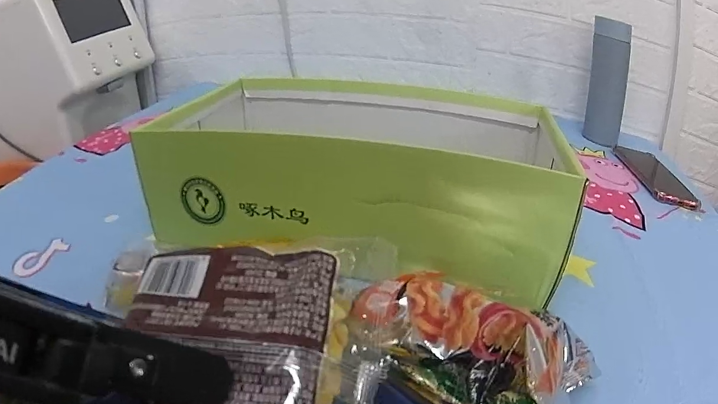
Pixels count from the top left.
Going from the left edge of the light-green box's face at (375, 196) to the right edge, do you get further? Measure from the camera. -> No
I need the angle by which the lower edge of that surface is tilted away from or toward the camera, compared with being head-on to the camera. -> Away by 25 degrees
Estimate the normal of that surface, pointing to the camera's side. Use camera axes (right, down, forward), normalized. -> [-0.26, 0.43, -0.87]
